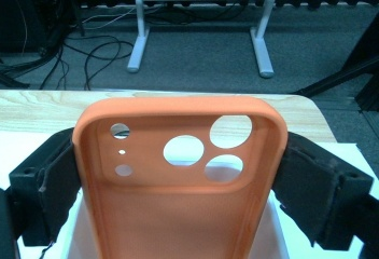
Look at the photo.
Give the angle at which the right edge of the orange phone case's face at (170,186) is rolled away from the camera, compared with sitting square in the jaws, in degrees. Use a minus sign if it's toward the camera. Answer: -2
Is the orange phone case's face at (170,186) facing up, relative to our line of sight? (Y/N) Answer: N
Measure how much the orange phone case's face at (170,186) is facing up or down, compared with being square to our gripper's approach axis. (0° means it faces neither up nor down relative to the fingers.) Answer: 6 degrees down
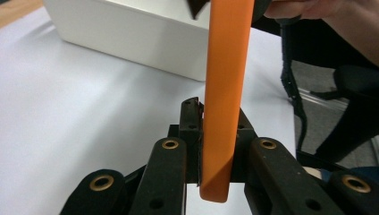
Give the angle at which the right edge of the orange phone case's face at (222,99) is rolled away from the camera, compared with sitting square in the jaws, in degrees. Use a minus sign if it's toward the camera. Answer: -8
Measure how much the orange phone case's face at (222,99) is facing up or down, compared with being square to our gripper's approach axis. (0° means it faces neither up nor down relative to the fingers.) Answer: 2 degrees down
